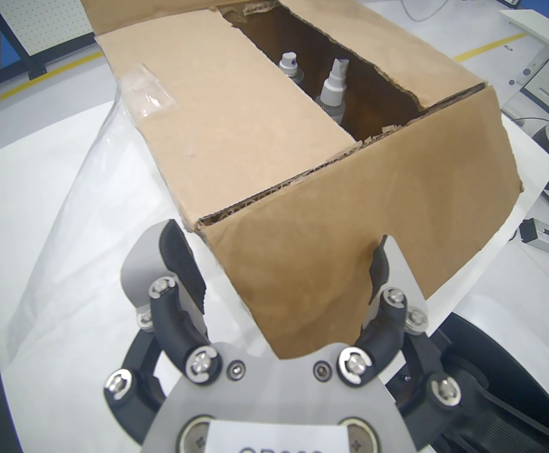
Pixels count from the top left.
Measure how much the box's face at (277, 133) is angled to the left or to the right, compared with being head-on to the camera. Right by 6°
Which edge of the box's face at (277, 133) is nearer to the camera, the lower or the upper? Lower
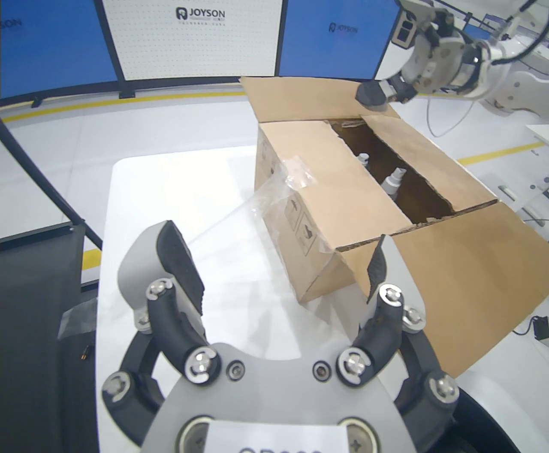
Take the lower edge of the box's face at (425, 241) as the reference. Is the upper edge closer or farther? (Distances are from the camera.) Farther
